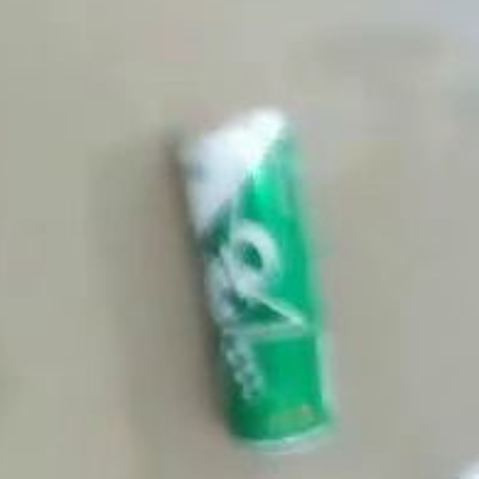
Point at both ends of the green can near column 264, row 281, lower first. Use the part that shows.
column 283, row 449 and column 231, row 116

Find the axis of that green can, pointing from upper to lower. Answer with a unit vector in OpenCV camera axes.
[0.18, 0.98, 0.10]

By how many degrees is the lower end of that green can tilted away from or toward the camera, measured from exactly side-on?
9° away

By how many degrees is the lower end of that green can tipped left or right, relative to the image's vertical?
9° right

